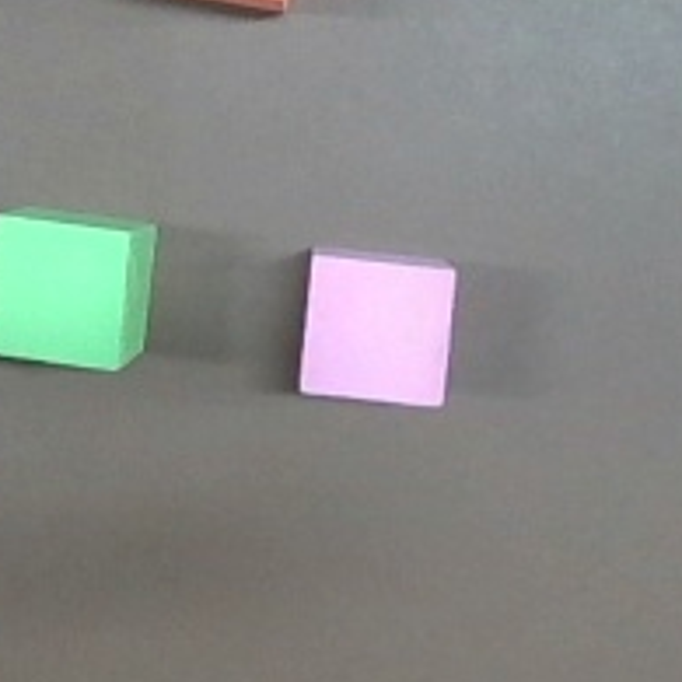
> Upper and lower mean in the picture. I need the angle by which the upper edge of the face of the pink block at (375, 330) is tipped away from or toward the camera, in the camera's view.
7 deg toward
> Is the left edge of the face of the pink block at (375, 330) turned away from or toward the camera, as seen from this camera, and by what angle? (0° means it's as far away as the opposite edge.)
1 deg away
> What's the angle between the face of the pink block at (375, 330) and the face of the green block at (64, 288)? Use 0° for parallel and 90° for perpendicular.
1 deg
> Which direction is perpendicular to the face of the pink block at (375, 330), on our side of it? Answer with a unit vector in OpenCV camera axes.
(-0.04, 0.12, -0.99)
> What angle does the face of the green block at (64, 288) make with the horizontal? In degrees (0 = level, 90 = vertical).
1 deg
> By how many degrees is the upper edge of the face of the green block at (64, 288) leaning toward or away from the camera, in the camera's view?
5 deg toward
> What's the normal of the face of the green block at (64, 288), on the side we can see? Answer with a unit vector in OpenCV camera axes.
(-0.03, 0.12, -0.99)
